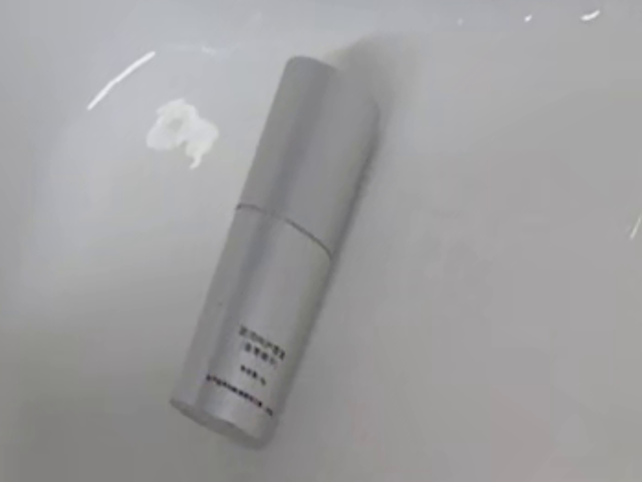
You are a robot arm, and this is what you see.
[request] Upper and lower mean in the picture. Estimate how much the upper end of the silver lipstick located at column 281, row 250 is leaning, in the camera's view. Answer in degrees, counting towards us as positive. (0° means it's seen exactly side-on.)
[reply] -17
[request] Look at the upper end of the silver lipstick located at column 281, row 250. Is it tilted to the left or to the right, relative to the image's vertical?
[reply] Right.
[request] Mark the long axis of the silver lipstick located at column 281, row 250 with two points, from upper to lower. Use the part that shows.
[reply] column 347, row 45 and column 222, row 435
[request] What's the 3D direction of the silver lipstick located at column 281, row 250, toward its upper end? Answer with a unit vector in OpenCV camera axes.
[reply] [0.34, -0.89, 0.30]
